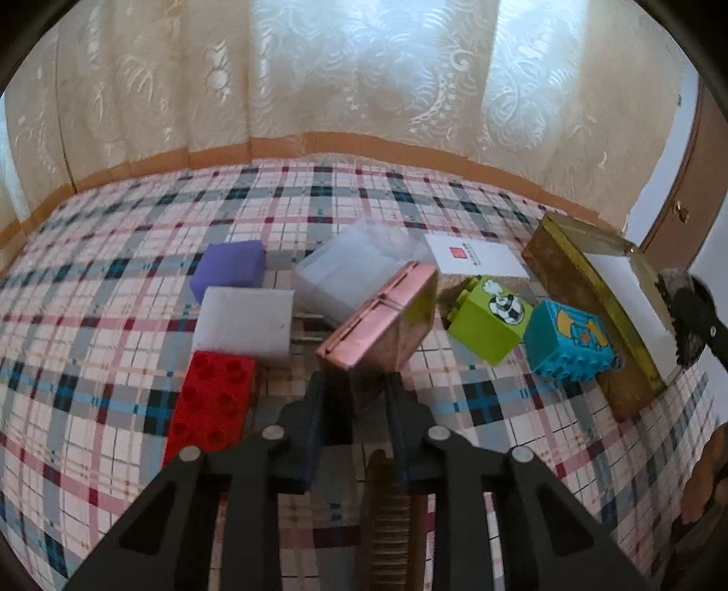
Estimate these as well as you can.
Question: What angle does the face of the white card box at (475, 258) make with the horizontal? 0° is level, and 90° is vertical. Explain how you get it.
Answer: Normal (right, down, forward): x=0.15, y=-0.66, z=-0.74
Up: x=0.15, y=-0.67, z=-0.72
Result: 1°

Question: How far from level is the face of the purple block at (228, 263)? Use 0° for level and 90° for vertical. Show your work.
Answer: Normal (right, down, forward): x=0.11, y=-0.68, z=-0.73
Up: x=0.15, y=-0.67, z=-0.72
Result: 3°

